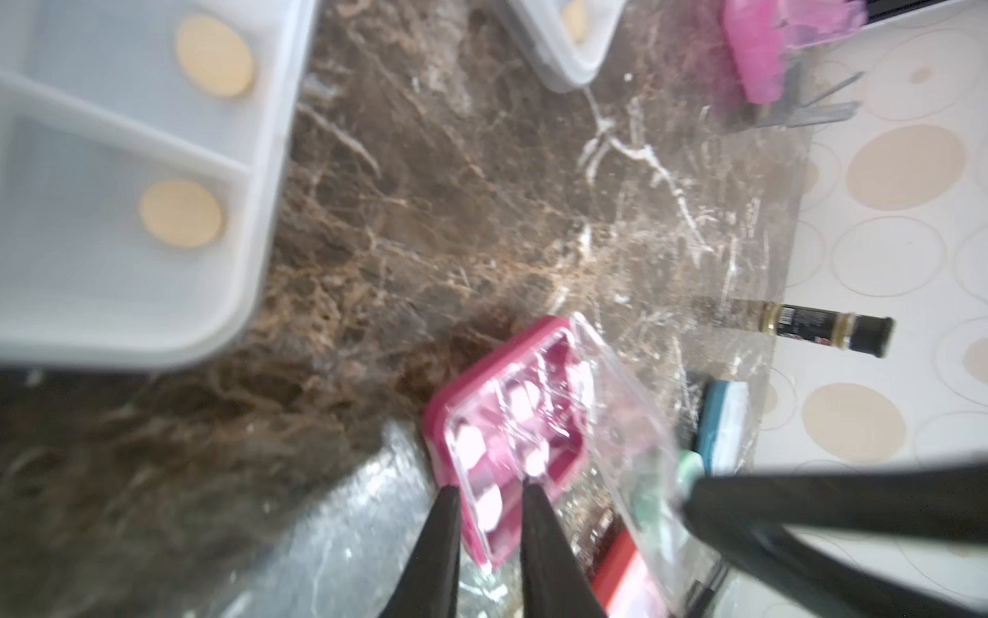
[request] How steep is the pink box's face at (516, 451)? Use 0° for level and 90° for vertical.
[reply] 11°.
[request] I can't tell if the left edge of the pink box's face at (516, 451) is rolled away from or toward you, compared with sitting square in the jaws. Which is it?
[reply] Toward me.
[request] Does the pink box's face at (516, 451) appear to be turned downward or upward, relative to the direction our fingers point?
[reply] Upward.
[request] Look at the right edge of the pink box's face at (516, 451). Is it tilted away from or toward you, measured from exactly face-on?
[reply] Away from me.
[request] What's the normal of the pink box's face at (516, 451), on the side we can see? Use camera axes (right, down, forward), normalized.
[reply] x=0.60, y=-0.02, z=-0.80
